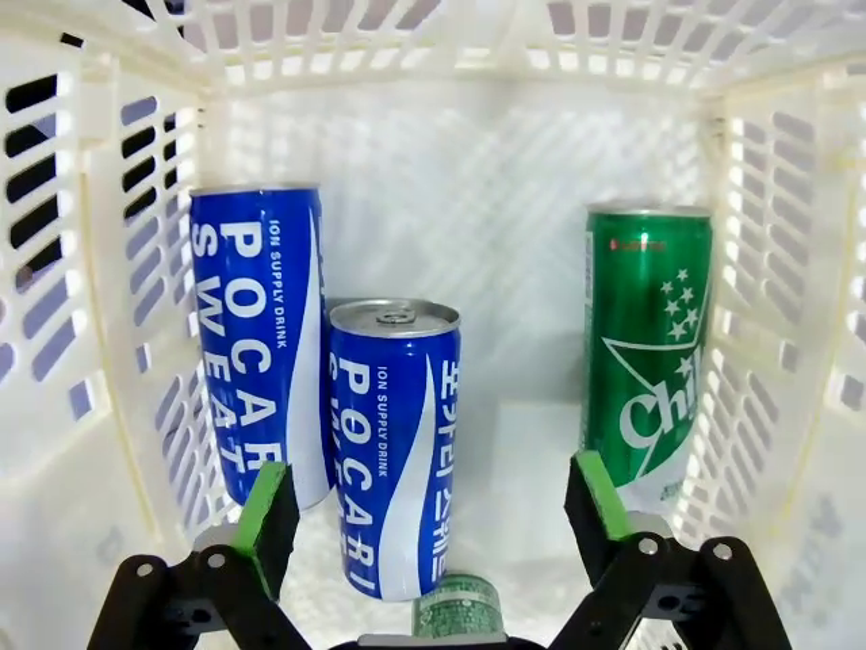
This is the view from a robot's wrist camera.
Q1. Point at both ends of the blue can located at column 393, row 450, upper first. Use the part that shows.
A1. column 393, row 299 and column 395, row 600

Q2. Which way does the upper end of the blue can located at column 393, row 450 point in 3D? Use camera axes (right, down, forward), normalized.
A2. [0.03, -0.96, -0.27]

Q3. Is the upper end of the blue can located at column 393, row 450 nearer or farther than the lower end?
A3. nearer

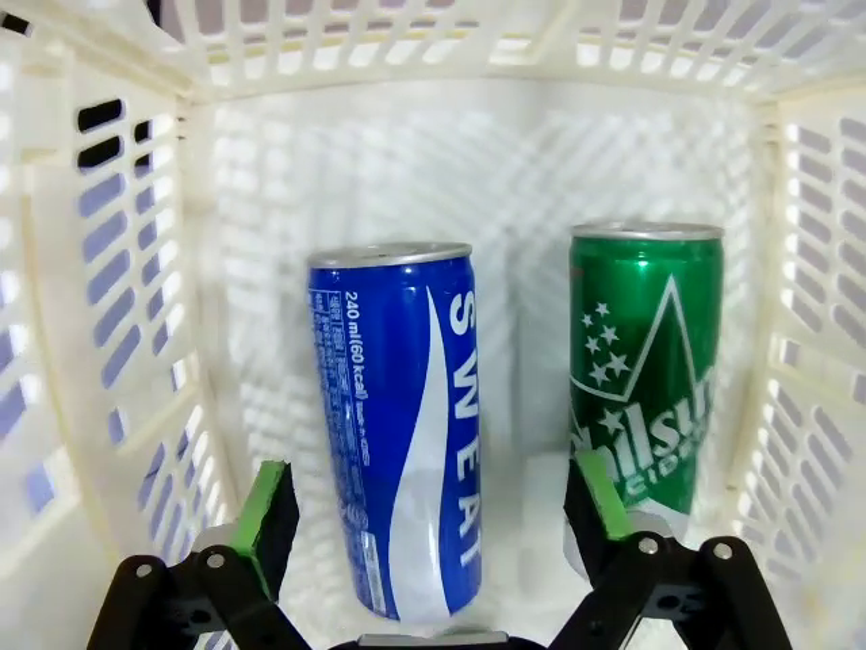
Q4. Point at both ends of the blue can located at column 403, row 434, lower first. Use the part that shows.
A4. column 426, row 625 and column 383, row 243

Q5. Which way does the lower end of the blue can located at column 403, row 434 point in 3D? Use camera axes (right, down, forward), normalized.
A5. [0.08, 0.97, 0.22]

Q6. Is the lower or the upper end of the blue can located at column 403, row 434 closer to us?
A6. upper

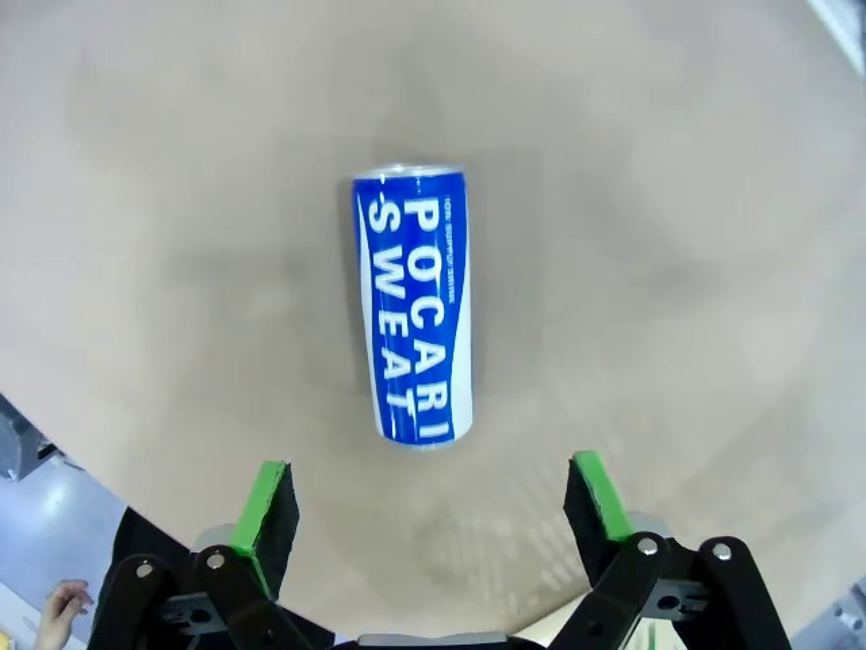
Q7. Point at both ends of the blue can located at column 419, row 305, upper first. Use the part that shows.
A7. column 413, row 164 and column 425, row 445

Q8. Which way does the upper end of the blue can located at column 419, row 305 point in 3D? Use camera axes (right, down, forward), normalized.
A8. [-0.03, -0.93, -0.38]

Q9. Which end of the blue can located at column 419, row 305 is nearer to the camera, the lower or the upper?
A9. upper

